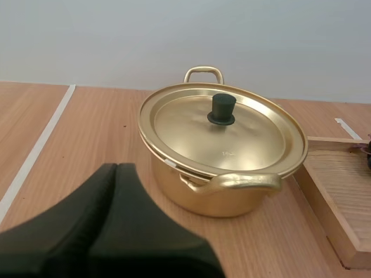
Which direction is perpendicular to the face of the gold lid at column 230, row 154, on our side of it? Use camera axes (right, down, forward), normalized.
x=0.12, y=-0.79, z=-0.59
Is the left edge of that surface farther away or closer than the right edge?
Closer
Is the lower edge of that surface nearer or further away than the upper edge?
Nearer
